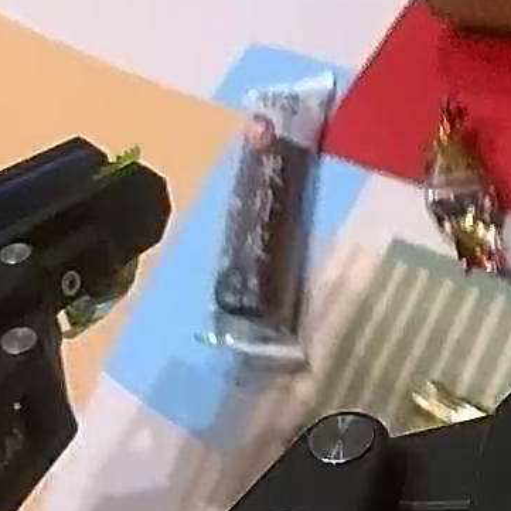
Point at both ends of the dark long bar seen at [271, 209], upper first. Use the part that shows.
[297, 65] and [255, 354]
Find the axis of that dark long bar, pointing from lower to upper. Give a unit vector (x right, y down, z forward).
x=0.16, y=-0.87, z=0.46
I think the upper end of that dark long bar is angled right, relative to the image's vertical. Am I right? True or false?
True
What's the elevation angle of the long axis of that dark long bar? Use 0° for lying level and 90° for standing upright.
2°
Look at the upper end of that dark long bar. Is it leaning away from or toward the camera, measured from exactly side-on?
Away
